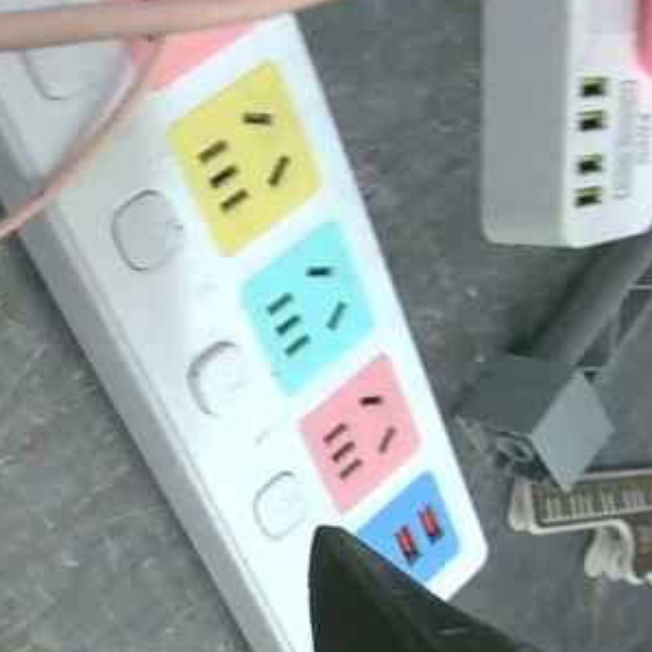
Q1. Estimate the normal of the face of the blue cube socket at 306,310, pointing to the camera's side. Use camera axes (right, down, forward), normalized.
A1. x=0.65, y=0.14, z=-0.75

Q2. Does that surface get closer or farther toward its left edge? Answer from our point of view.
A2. closer

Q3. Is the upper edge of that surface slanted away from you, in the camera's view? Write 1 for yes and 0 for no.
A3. 0

